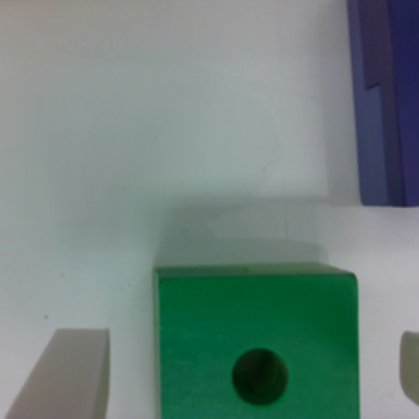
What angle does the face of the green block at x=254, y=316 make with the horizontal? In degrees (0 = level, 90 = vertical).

1°

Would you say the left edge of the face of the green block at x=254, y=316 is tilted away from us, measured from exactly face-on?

no

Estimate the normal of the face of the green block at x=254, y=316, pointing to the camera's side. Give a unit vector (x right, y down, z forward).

x=0.14, y=0.01, z=-0.99

